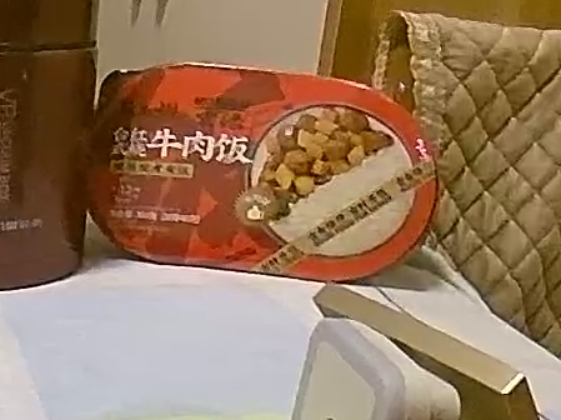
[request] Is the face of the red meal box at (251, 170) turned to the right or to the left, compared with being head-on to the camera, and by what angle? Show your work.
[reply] Normal (right, down, forward): x=0.00, y=-0.08, z=-1.00
Result: left by 2 degrees
